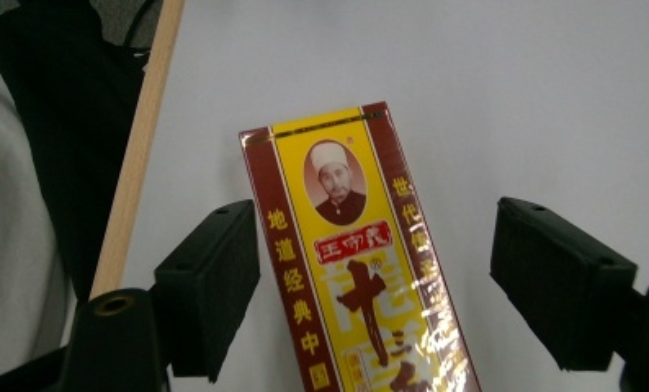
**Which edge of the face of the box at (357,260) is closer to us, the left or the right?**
left

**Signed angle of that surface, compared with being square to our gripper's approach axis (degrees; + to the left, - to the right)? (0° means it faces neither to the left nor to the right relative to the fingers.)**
-9

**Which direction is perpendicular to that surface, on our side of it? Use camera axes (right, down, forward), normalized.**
(0.09, -0.21, -0.97)

